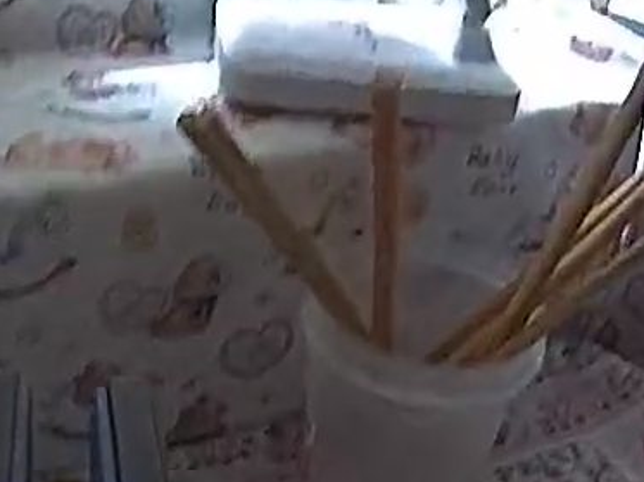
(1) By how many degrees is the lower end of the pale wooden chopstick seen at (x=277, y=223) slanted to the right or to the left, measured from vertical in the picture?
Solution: Right by 38 degrees
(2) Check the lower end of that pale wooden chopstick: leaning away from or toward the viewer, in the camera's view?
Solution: Away
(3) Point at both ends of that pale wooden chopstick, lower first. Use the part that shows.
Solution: (x=364, y=338) and (x=187, y=108)
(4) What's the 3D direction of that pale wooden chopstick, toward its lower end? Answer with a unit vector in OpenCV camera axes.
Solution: (0.43, 0.58, 0.69)
